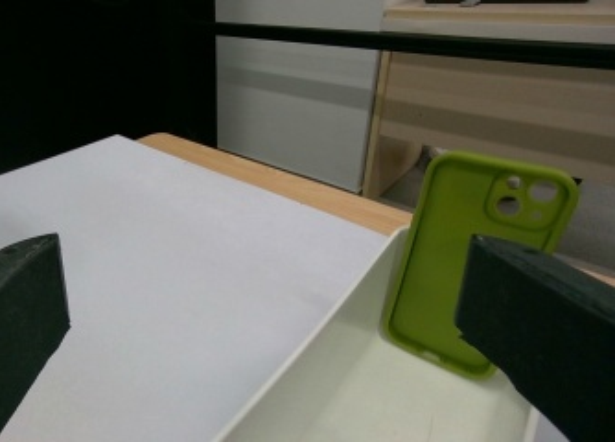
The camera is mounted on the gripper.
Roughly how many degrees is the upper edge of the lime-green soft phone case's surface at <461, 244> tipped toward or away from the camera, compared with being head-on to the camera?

Toward the camera by 23 degrees.

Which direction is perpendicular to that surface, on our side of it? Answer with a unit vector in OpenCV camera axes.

x=-0.39, y=0.34, z=-0.85

